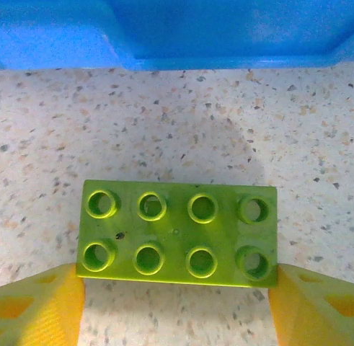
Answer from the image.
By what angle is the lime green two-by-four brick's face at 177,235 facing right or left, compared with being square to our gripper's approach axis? 2 degrees left.
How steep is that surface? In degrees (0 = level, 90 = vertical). 4 degrees.
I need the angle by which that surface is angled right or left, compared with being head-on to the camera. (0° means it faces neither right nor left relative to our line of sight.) 1 degree left.
